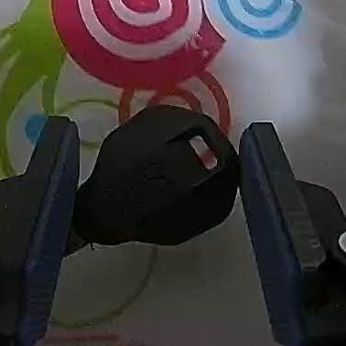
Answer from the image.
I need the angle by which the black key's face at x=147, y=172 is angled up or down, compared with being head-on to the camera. 20 deg up.
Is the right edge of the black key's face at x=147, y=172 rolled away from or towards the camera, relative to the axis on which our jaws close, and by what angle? 2 deg towards the camera.
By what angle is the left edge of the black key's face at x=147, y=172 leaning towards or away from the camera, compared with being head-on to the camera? 2 deg away from the camera.
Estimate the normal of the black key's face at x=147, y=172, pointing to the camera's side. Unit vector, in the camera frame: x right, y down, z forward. x=0.01, y=-0.33, z=-0.94
